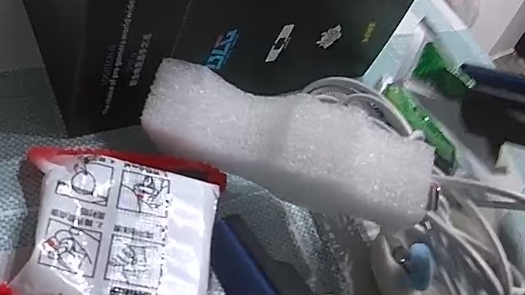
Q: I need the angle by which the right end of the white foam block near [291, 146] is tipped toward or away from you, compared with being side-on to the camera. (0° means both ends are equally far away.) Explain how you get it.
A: Ends: right [429, 199]; left [148, 96]
Axis, left to right (right, down, forward): x=0.93, y=0.34, z=-0.12
Result: Toward by 3 degrees
